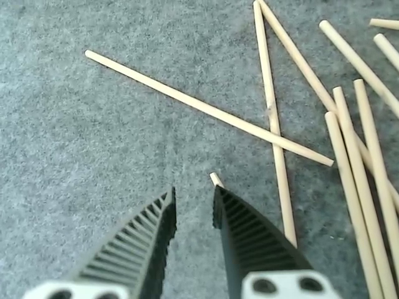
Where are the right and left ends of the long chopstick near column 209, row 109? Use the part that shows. column 332, row 165 and column 85, row 52
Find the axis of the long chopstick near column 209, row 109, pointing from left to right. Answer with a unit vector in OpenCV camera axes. [0.84, 0.44, -0.33]
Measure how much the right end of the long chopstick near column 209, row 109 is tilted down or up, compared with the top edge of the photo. down by 25°
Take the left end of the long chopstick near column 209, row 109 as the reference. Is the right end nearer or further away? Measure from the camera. nearer
